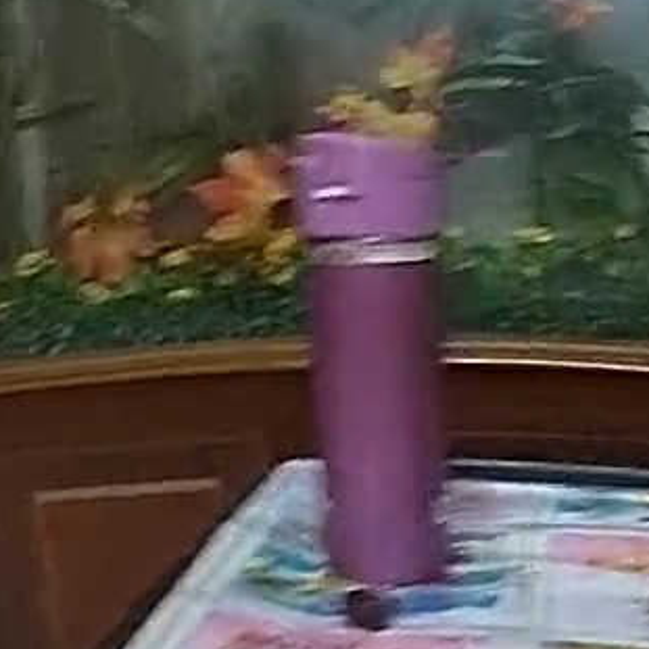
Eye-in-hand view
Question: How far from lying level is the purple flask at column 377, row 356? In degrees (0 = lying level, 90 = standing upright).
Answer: 87°.

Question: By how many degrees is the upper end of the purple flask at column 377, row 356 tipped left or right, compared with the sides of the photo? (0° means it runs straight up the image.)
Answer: 4° left.

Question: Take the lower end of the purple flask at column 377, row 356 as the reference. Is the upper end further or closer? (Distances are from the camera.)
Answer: Closer.

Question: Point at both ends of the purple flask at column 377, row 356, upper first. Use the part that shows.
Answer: column 360, row 129 and column 391, row 587

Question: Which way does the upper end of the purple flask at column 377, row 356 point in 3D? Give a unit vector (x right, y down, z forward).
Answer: (-0.08, -0.99, -0.15)

